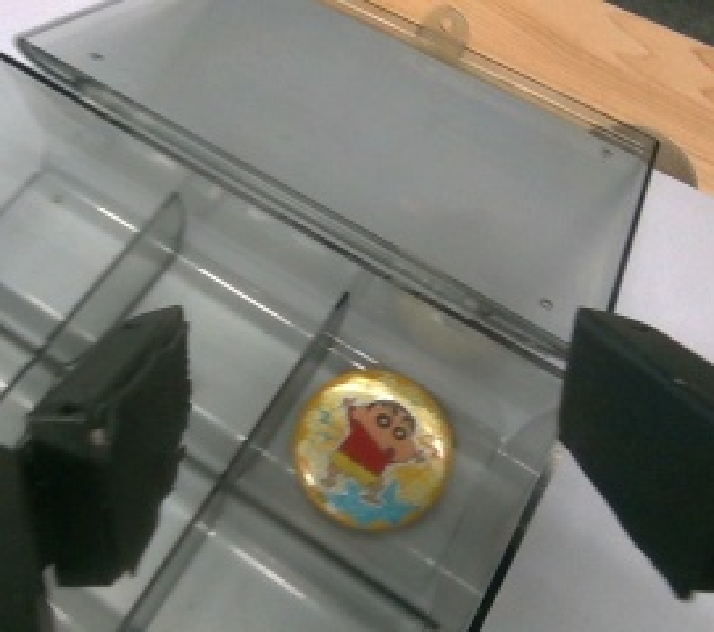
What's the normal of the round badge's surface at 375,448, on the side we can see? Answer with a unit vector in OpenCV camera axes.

[0.10, -0.32, -0.94]

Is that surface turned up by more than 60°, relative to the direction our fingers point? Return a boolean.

false

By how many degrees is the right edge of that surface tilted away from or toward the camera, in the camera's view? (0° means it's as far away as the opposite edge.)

7° away

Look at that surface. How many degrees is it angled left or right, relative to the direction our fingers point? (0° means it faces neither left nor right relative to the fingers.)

2° right

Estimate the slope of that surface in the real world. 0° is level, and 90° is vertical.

4°

